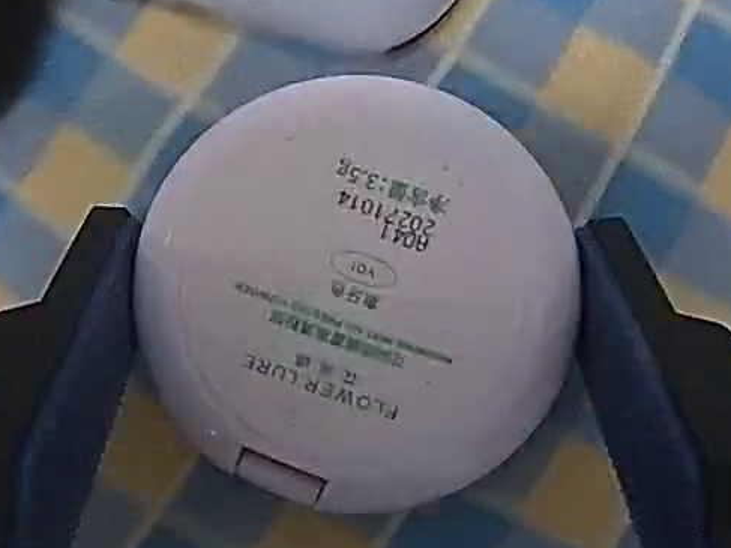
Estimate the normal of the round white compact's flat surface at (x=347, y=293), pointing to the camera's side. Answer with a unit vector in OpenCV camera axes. (0.04, -0.09, -0.99)
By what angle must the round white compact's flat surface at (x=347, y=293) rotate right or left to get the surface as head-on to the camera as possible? turn it left by 1 degree
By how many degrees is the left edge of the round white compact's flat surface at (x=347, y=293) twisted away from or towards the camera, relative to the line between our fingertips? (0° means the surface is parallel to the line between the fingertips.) towards by 1 degree
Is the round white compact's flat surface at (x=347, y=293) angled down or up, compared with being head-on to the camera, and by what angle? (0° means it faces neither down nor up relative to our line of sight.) up by 4 degrees
